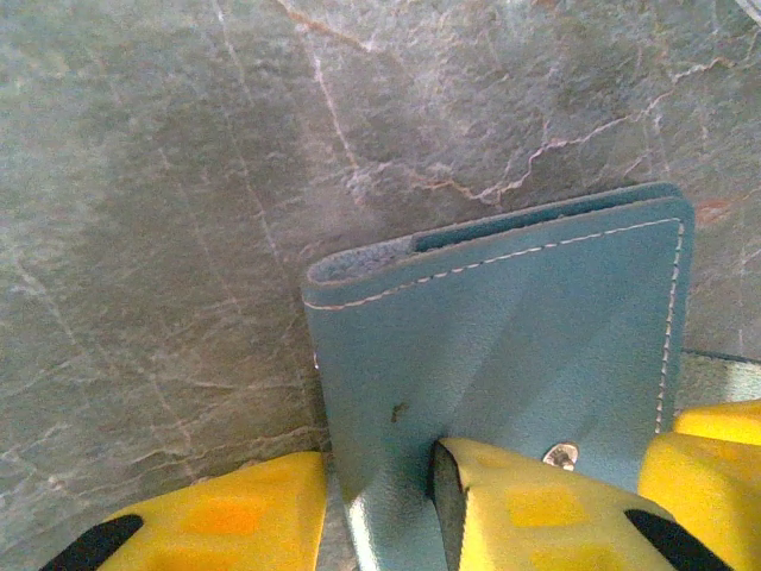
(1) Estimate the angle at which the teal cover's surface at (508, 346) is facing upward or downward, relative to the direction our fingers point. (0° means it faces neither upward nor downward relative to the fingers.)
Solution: Upward by 5°.
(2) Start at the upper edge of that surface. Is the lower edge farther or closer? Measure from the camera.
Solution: Farther.
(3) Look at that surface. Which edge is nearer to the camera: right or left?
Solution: The left edge.
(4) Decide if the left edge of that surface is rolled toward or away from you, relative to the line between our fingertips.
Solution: Toward me.
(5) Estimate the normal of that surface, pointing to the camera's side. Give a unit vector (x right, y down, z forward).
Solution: (0.33, 0.33, -0.89)
